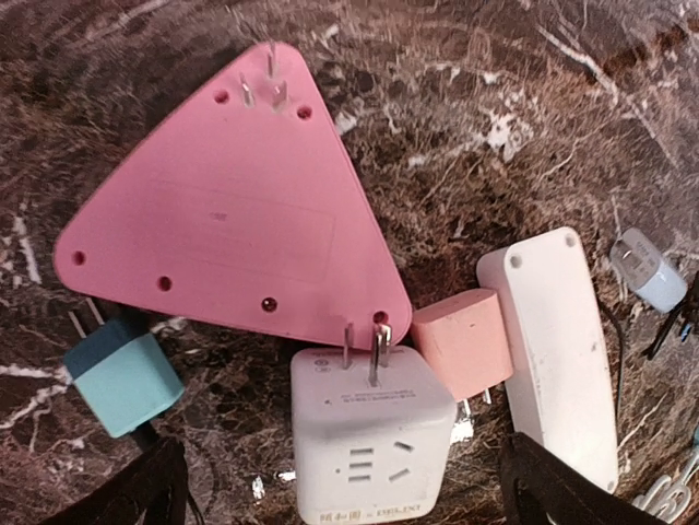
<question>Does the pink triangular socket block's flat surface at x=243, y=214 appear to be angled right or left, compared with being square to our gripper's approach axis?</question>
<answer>right</answer>
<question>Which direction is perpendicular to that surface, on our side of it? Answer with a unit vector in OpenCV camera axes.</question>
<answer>(0.19, 0.04, -0.98)</answer>
